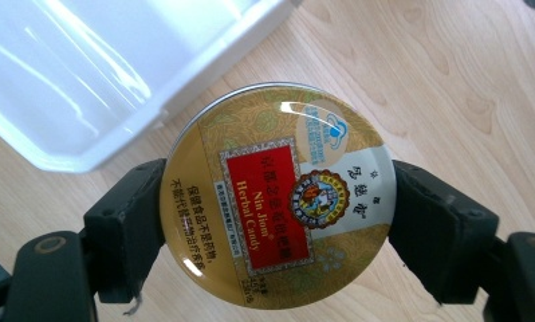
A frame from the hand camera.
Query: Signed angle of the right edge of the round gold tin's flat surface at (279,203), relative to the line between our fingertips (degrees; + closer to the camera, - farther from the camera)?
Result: -3
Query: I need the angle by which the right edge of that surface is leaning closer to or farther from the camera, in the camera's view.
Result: 9 degrees farther
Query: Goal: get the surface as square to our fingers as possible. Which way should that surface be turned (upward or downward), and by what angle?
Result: Turn it 8 degrees down
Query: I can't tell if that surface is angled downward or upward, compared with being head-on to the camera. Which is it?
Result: Down
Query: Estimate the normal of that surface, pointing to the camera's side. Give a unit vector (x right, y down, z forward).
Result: (0.11, 0.18, -0.98)
